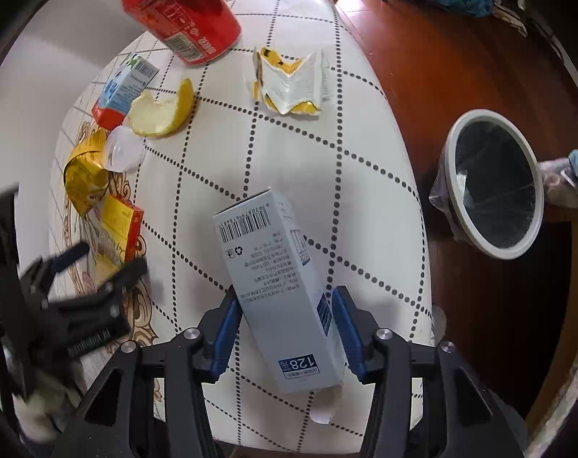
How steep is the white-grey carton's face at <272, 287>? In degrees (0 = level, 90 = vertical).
3 degrees
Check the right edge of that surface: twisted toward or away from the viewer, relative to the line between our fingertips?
toward
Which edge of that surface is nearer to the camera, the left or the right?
right
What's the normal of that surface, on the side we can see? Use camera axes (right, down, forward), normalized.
x=-0.20, y=-0.06, z=-0.98
